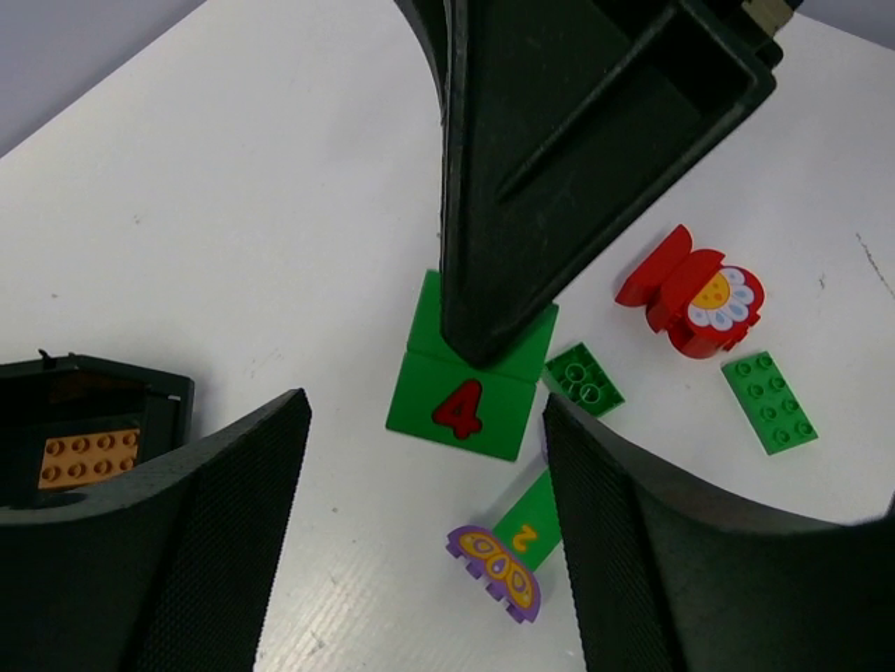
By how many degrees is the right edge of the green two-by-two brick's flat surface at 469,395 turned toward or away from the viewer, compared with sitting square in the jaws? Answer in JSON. {"direction": "toward", "degrees": 1}
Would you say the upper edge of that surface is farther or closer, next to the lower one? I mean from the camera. closer
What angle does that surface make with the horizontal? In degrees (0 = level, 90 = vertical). 28 degrees
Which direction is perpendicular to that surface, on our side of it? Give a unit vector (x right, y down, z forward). x=-0.02, y=0.07, z=-1.00
